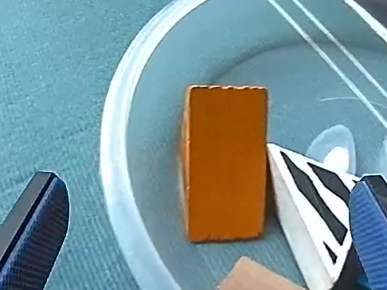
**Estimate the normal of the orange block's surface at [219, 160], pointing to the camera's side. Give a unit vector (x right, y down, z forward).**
x=0.06, y=0.19, z=-0.98

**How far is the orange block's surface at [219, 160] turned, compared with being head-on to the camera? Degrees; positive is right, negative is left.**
6

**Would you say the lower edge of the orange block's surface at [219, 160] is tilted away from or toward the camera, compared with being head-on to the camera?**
away

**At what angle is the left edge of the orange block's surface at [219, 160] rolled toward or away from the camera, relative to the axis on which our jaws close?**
toward by 4 degrees

